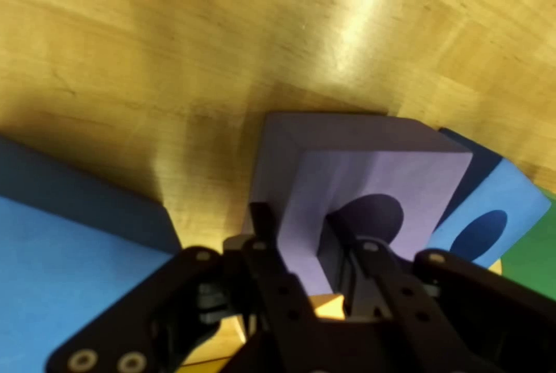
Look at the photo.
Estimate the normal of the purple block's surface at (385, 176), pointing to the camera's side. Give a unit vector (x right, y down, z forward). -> (0.35, 0.52, -0.78)
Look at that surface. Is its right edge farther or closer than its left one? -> Farther
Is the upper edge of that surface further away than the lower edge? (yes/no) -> No
